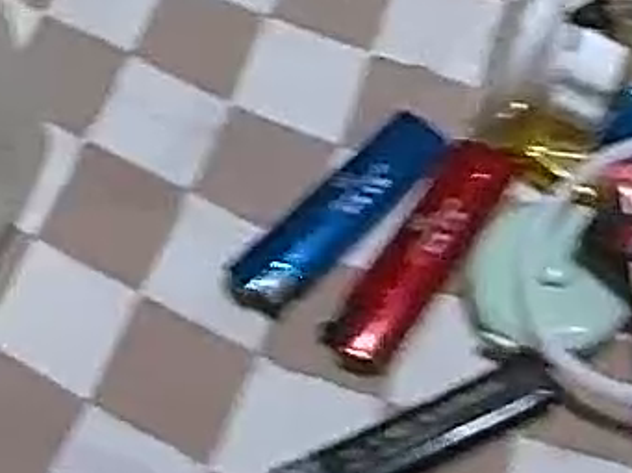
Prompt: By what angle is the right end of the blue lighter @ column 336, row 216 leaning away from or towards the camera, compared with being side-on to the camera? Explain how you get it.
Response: Ends: right column 431, row 125; left column 240, row 305
Axis, left to right (right, down, forward): (0.69, -0.66, 0.30)
Result: 19 deg away from the camera

